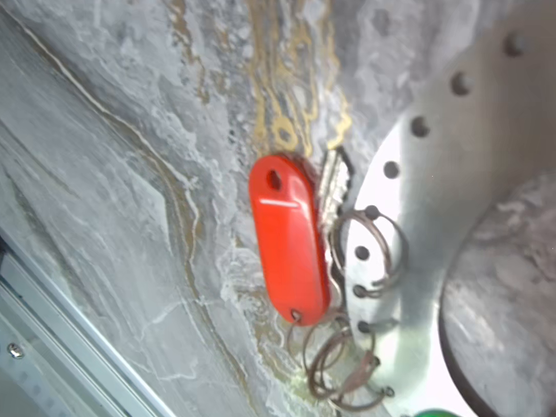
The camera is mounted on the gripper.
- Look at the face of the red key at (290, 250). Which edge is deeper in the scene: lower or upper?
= the lower edge
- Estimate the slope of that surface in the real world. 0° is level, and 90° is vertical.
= 1°
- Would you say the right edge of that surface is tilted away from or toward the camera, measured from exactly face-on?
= toward the camera
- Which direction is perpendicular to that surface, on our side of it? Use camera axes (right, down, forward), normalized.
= (-0.59, 0.30, -0.75)
